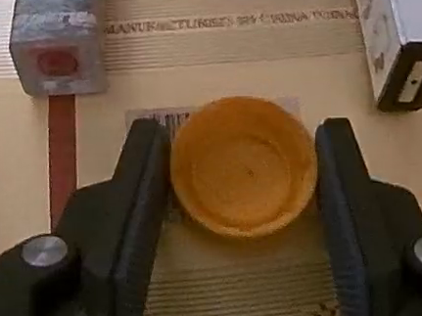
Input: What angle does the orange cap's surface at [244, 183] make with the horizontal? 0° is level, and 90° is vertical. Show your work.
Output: Normal (right, down, forward): (0.06, -0.11, -0.99)
Up: (0.02, -0.40, -0.92)
Result: 17°
